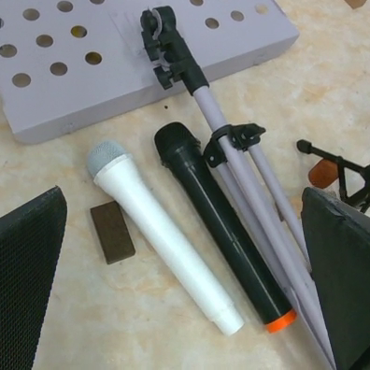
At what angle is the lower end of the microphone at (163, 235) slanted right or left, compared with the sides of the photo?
38 degrees right

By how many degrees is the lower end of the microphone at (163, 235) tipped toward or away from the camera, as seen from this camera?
4 degrees toward the camera

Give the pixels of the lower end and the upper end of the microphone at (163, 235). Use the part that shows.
(237, 329) and (95, 146)

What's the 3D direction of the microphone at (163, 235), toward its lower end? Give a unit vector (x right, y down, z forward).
[0.63, 0.77, -0.12]

